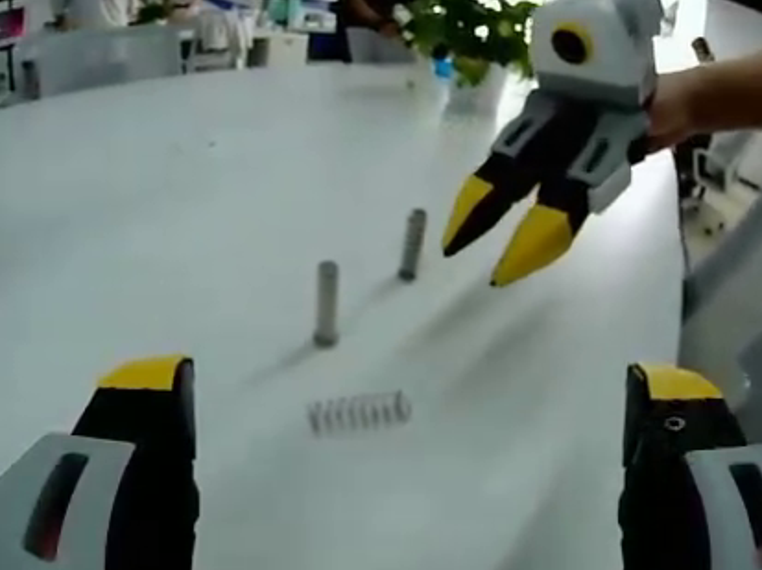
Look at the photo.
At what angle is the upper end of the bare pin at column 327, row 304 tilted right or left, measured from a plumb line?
1° right

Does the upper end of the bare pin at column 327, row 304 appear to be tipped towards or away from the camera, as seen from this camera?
towards

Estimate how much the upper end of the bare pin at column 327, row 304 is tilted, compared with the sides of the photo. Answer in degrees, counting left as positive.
-3

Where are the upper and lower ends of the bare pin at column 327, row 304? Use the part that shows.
column 329, row 260 and column 325, row 347

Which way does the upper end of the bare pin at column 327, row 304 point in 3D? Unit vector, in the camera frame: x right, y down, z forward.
[0.12, -0.77, -0.62]

